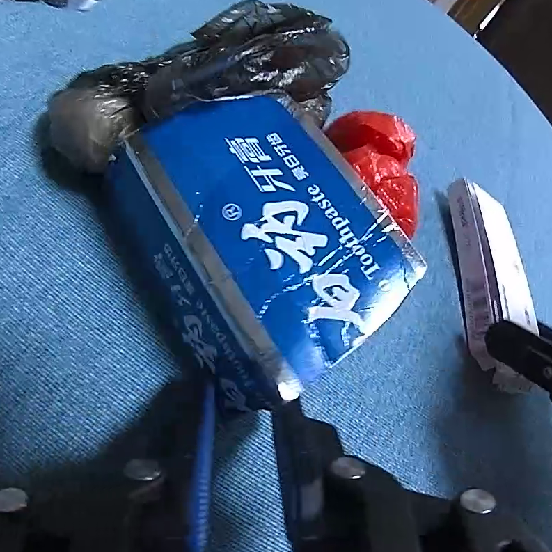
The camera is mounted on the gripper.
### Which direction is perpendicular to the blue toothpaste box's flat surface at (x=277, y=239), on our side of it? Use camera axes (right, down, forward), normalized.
[0.18, -0.35, -0.92]

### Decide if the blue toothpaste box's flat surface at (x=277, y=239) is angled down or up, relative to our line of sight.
up

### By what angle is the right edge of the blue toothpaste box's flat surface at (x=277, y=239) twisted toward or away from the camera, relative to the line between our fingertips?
away by 5°

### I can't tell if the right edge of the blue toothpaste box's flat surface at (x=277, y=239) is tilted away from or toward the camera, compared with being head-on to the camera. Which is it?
away

